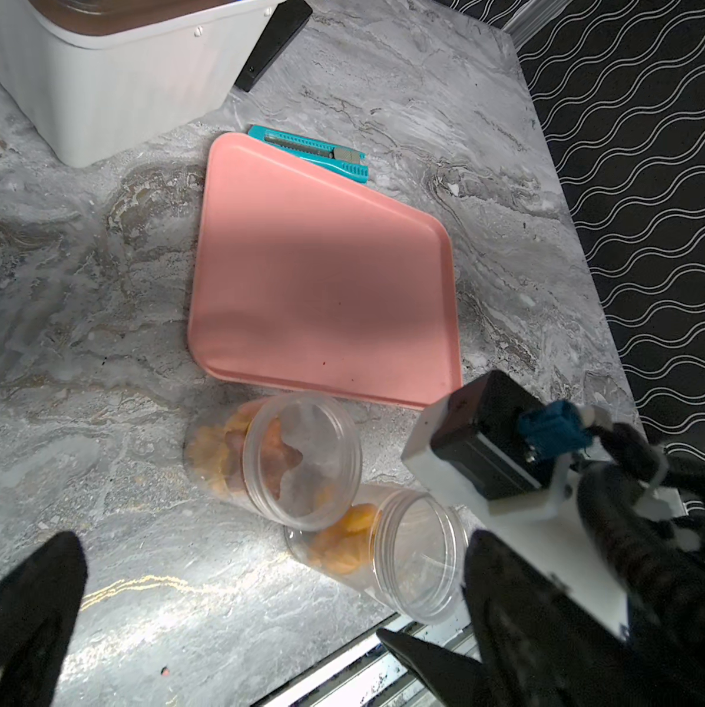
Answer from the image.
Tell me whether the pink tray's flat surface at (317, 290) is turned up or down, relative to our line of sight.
up

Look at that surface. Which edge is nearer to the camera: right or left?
left

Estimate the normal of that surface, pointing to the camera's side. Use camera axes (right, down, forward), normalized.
(0.62, -0.21, -0.76)

